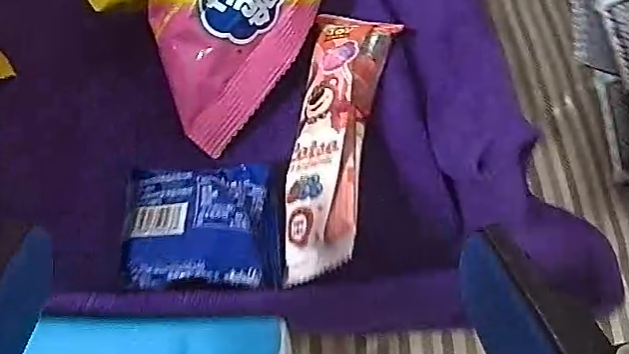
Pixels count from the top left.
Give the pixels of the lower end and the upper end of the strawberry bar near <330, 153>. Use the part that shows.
<312, 289> and <345, 17>
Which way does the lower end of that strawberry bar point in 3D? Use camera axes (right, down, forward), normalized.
(-0.12, 0.87, -0.48)
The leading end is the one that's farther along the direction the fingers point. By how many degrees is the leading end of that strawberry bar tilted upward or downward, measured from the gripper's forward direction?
Up by 37 deg
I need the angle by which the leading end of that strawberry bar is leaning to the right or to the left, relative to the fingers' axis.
Right by 12 deg
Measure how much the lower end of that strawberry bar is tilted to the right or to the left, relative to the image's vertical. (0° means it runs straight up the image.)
Left by 7 deg
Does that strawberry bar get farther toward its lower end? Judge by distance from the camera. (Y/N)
N
